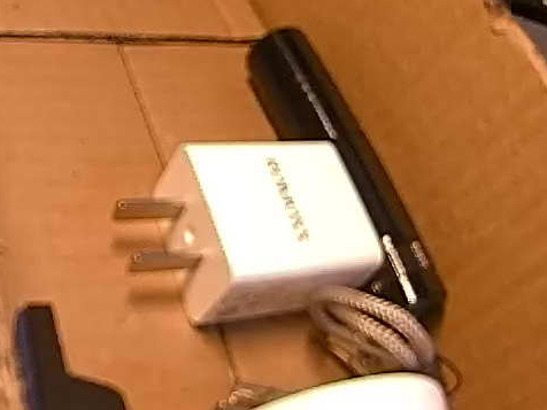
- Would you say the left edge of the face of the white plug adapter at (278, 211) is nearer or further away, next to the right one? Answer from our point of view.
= nearer
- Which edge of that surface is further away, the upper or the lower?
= the upper edge
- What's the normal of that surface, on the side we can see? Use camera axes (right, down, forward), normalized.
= x=0.46, y=-0.53, z=-0.71
